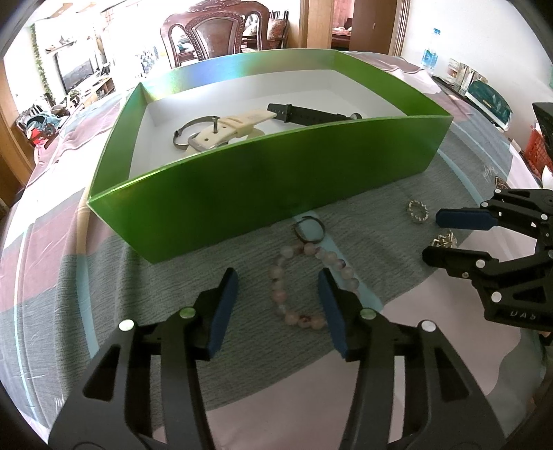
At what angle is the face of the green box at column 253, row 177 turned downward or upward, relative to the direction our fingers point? 41° down.
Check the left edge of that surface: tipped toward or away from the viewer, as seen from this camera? Toward.
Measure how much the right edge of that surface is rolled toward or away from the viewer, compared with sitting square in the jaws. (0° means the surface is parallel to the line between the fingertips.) 22° away.
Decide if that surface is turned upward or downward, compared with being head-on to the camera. Down.
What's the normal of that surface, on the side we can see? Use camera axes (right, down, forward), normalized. x=0.37, y=0.79, z=-0.49
